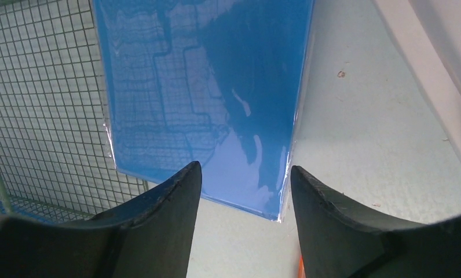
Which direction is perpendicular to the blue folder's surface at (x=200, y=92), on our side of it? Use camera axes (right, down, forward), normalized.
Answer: (-0.40, 0.31, -0.86)
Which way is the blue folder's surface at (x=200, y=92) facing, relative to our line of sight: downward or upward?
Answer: Down.
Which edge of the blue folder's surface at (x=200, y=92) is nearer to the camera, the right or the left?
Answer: Right.
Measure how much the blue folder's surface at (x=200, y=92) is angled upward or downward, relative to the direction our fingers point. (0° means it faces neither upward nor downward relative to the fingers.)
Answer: Up by 31°.
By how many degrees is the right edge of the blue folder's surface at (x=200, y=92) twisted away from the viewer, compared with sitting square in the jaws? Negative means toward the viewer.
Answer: -20
